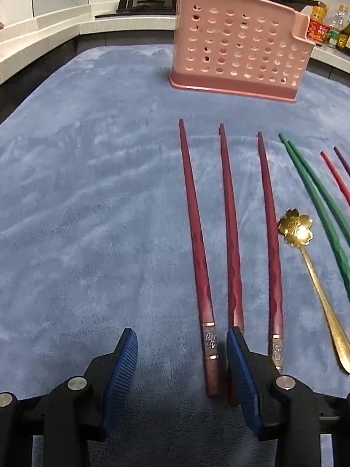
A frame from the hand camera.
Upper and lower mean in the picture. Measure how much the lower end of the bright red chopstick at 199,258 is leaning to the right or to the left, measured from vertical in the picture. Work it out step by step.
Ends: lower 215,397; upper 180,119
Result: 7 degrees right
